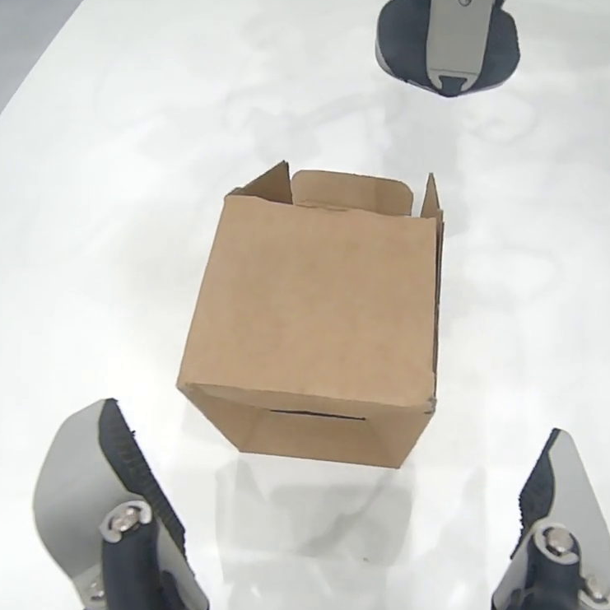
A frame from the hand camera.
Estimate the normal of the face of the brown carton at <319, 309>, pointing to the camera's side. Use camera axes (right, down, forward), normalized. [-0.05, -0.58, -0.82]
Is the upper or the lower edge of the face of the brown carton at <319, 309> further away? the upper edge
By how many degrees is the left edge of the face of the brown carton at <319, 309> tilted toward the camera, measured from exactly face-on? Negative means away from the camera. -1
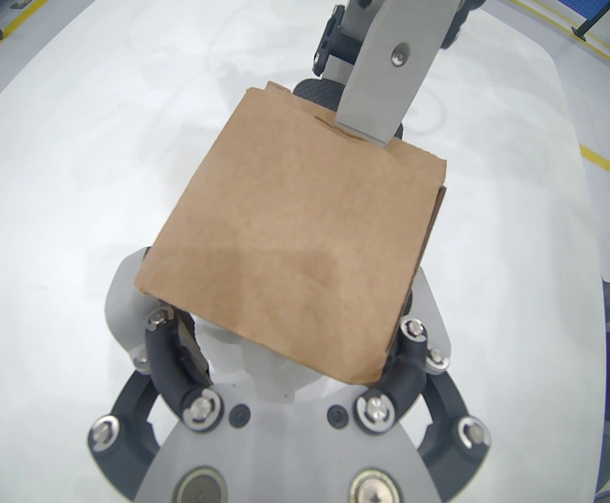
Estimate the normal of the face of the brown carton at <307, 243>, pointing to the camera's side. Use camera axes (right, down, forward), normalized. [0.16, -0.22, -0.96]
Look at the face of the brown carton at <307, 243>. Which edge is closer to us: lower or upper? the lower edge
